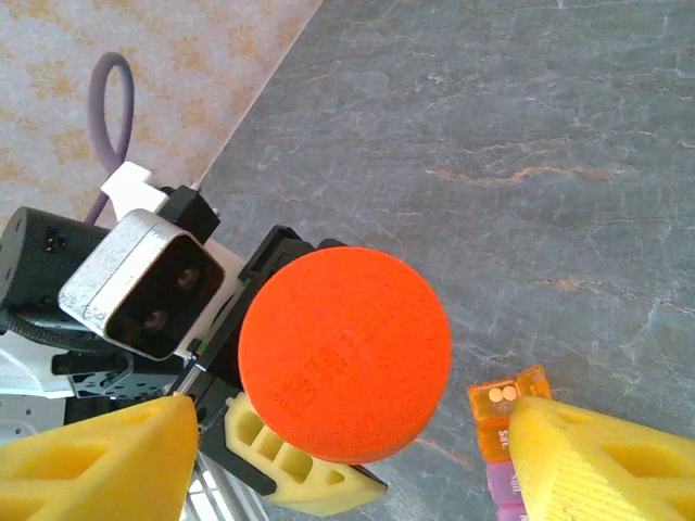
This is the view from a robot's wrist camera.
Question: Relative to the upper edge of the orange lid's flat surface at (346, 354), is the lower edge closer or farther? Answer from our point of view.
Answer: Closer.

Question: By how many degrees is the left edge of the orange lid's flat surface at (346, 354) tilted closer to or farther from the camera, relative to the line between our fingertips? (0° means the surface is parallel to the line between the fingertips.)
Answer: 2 degrees farther.

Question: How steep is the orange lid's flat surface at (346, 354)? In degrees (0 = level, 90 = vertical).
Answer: 30 degrees.

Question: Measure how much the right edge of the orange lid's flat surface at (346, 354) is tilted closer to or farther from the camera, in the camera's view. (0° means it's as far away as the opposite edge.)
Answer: 3 degrees closer.

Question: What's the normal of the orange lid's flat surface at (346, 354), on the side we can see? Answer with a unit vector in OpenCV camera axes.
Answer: x=-0.05, y=-0.40, z=-0.91

